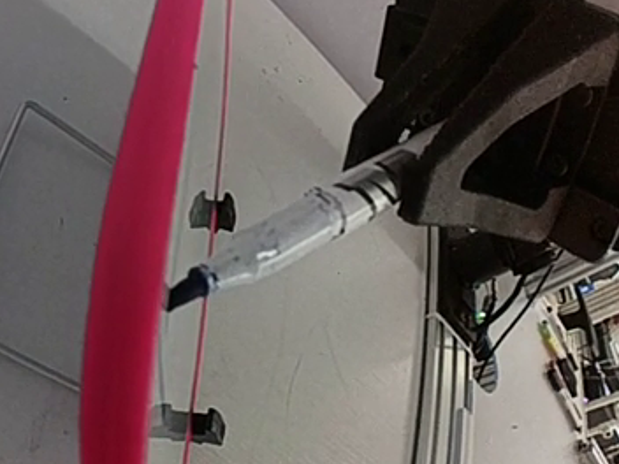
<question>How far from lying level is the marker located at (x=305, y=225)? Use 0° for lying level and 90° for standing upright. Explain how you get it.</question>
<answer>Ends: left (x=165, y=305); right (x=442, y=140)
Axis, right to left (right, down, forward): [-0.68, 0.41, -0.60]
Up: [0.75, -0.42, -0.51]
Result: 22°</answer>
